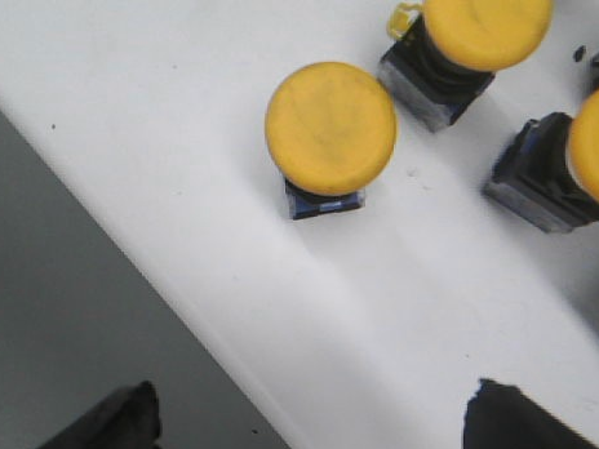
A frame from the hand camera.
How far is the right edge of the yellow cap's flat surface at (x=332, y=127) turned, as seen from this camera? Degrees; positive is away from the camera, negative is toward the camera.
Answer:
5
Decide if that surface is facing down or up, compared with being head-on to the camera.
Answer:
Up
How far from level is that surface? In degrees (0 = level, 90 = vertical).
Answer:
1°
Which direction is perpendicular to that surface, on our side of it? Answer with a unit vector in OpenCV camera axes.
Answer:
(0.04, -0.12, -0.99)
